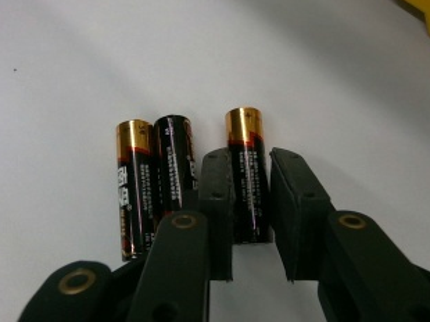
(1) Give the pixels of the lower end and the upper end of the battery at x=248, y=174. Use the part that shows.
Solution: x=253, y=243 and x=243, y=107
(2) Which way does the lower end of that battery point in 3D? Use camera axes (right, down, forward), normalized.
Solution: x=0.04, y=0.96, z=-0.26
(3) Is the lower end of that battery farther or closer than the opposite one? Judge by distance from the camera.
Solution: Closer
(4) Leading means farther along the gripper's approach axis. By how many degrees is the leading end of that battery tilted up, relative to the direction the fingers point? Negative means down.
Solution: 56
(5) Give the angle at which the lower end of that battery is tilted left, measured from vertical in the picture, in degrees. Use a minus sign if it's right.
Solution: -4
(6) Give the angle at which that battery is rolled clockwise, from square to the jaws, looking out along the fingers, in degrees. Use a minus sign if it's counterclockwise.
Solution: -4
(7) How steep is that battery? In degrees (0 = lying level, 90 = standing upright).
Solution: 3 deg
